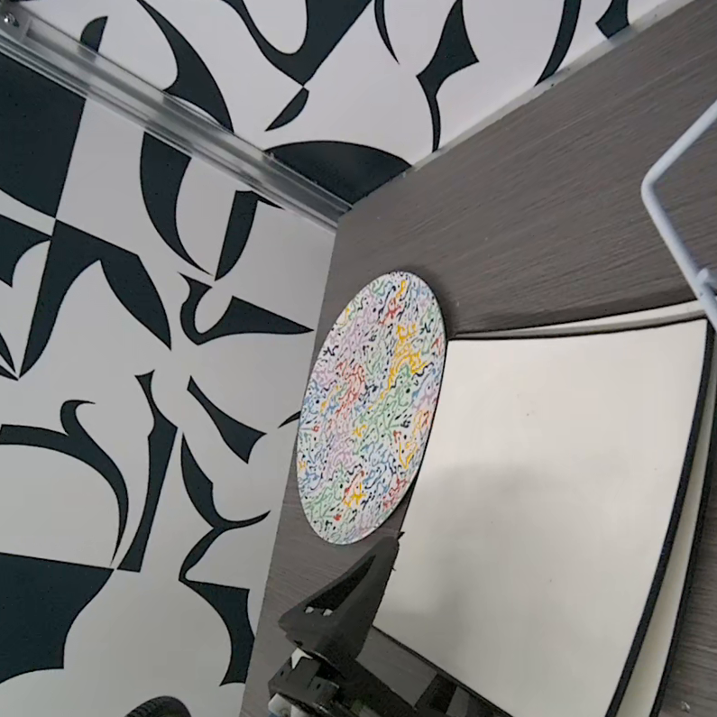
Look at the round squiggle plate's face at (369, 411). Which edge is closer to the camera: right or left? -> the right edge
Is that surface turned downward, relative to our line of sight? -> no
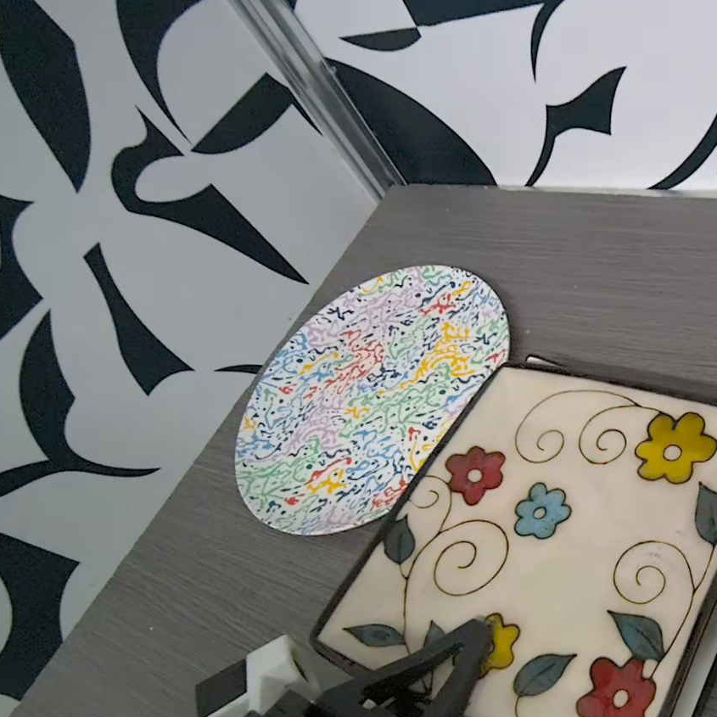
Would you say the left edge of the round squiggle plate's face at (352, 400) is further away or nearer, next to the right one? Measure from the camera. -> further away
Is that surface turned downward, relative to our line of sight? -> no
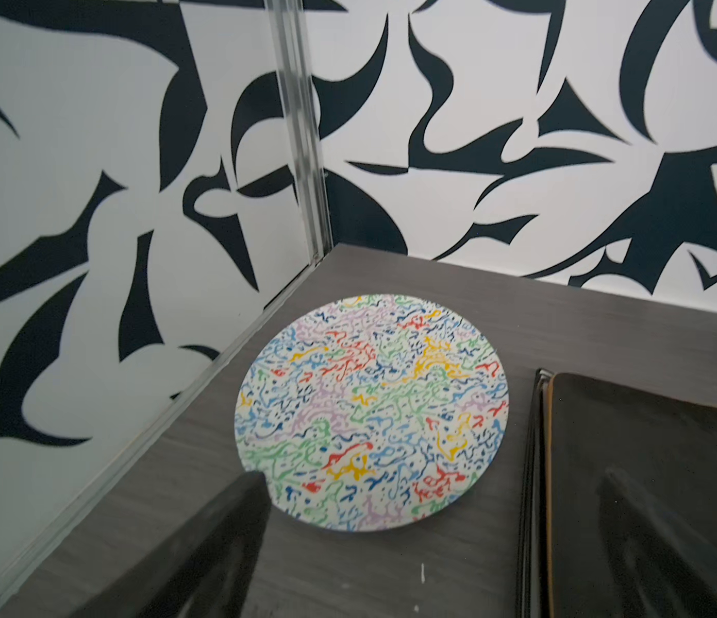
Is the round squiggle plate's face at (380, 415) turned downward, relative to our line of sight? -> no
